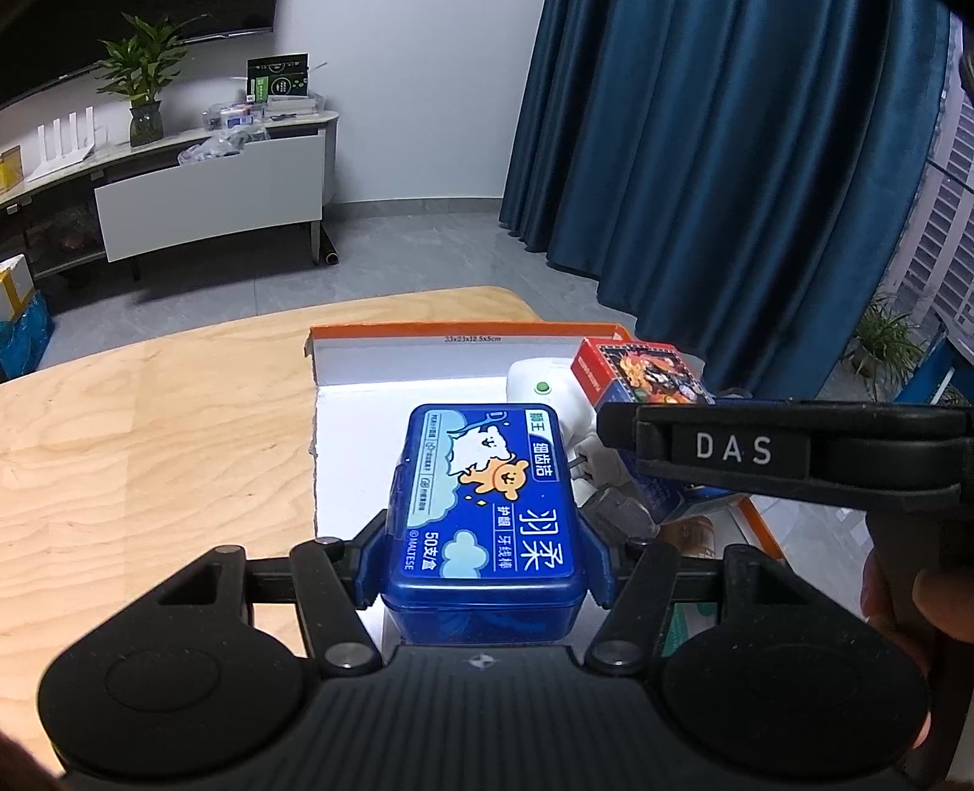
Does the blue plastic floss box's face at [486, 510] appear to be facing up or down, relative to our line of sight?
Up.
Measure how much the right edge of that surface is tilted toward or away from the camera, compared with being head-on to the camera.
1° toward the camera.
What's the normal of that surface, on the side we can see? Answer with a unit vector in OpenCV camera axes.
[-0.01, -0.81, -0.58]
